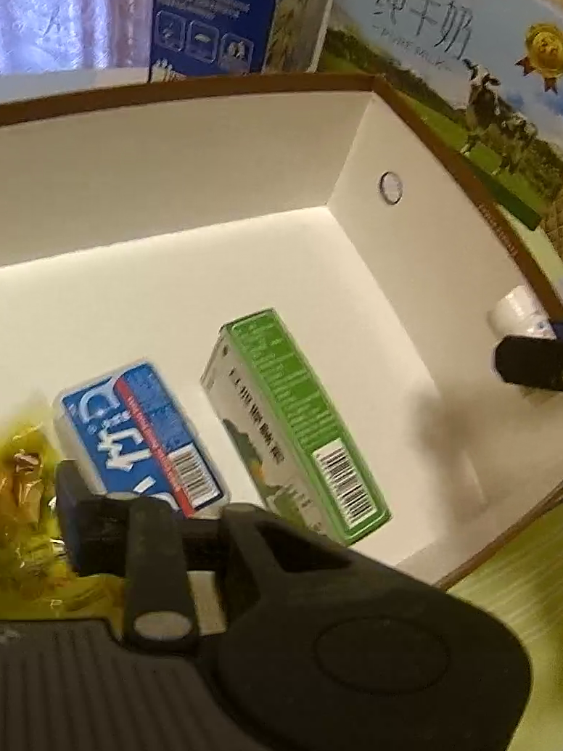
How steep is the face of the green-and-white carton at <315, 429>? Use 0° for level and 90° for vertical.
2 deg.
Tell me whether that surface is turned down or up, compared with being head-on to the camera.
Up.
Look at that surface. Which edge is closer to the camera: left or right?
Left.
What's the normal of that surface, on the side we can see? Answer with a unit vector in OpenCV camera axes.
x=0.32, y=-0.46, z=-0.83
